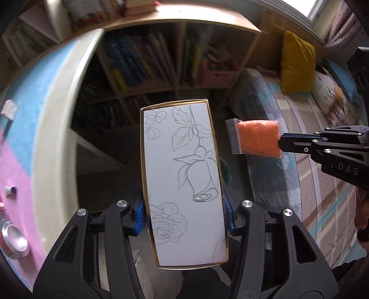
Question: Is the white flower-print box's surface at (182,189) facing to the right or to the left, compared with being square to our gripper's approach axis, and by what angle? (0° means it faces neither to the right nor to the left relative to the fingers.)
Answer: 0°

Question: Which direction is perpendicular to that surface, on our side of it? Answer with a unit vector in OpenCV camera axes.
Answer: x=0.01, y=-0.21, z=-0.98

